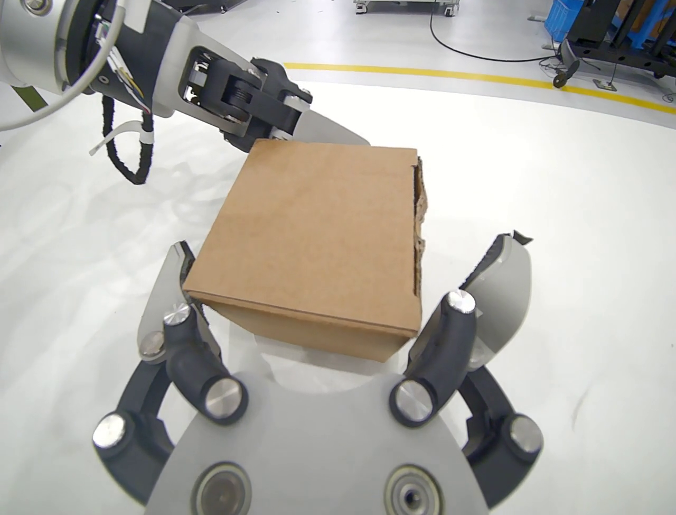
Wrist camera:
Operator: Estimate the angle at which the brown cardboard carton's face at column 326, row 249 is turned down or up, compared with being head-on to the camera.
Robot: Up by 27°
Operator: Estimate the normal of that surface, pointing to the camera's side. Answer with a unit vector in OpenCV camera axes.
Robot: (-0.05, -0.42, -0.91)
